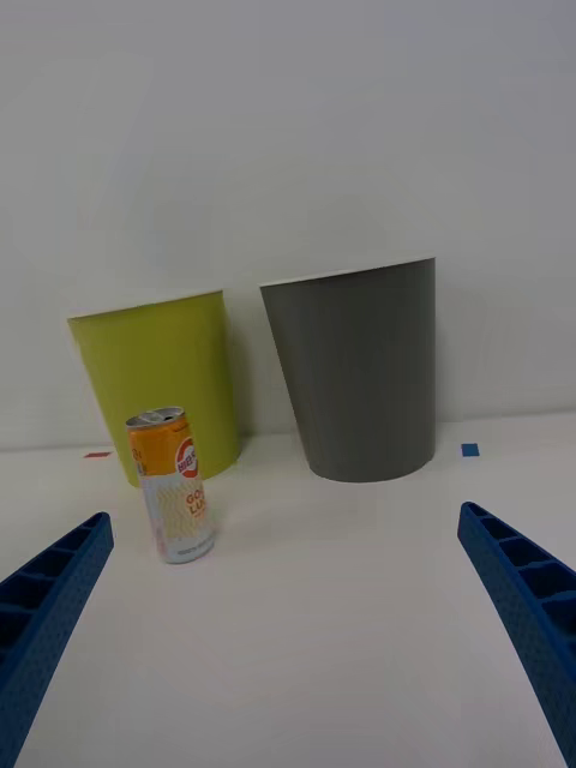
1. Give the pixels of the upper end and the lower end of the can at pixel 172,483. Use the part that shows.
153,410 and 191,560
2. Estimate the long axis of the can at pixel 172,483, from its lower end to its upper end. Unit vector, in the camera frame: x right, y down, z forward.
(-0.18, -0.96, -0.21)
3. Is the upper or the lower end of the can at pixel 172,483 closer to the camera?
the upper end
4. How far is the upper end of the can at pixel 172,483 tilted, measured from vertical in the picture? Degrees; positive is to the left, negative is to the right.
14
